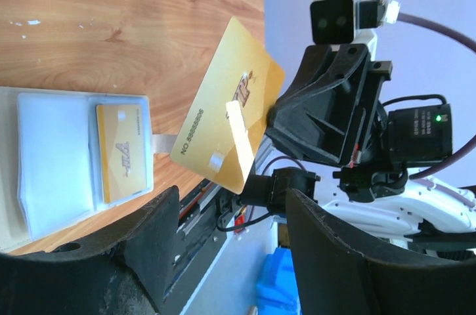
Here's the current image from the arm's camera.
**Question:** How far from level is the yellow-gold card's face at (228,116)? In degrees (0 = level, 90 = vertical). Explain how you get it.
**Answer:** Normal (right, down, forward): x=0.66, y=0.08, z=-0.75
Up: x=0.93, y=0.06, z=-0.35
Result: 28°

